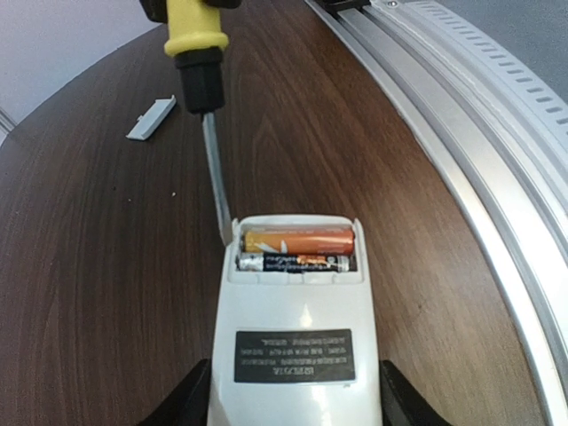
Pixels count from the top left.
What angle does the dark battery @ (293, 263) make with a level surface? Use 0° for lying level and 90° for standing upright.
13°
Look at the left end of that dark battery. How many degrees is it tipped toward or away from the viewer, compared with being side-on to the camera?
away from the viewer by 1°
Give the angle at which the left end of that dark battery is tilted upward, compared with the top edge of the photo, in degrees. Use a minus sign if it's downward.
1
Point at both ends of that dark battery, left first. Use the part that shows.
(238, 262) and (349, 264)
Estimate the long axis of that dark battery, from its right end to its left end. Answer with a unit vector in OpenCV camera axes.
[-1.00, -0.01, 0.06]
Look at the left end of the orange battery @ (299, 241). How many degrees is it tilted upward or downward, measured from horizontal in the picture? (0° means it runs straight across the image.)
0°
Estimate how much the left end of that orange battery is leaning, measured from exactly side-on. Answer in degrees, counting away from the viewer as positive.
3
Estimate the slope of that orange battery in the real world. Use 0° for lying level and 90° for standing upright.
10°
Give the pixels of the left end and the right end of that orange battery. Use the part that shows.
(244, 240) and (353, 240)
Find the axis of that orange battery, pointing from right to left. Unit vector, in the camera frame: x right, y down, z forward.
[-0.99, 0.01, 0.10]
